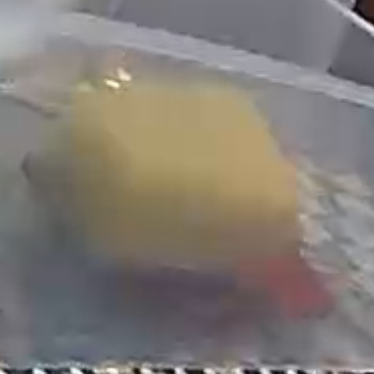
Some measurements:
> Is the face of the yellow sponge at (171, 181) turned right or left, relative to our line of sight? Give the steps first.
Normal (right, down, forward): (0.56, 0.58, -0.59)
Result: right
